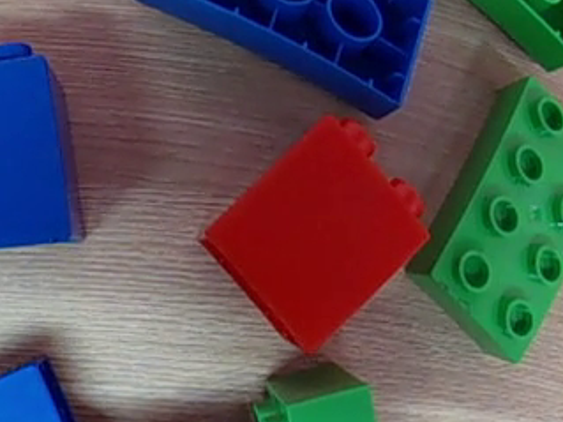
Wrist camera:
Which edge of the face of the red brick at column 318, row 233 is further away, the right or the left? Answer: Right
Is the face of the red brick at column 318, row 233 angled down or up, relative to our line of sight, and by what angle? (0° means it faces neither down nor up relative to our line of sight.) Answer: 3° up
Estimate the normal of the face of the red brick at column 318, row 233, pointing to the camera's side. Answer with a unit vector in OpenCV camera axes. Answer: x=0.17, y=-0.08, z=-0.98
